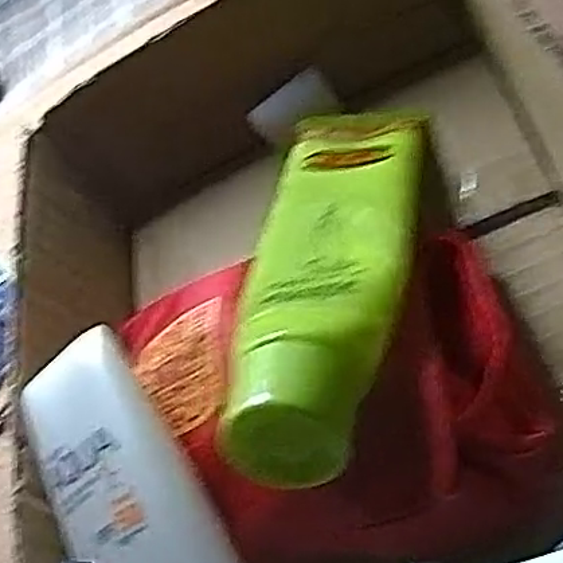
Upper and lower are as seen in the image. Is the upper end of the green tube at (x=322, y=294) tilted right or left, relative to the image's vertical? Right.
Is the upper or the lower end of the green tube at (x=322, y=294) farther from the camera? The upper end.
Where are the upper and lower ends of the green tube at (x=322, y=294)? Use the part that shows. (x=366, y=98) and (x=275, y=489)
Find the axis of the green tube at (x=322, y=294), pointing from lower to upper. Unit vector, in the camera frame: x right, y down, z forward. (0.17, -0.57, 0.80)
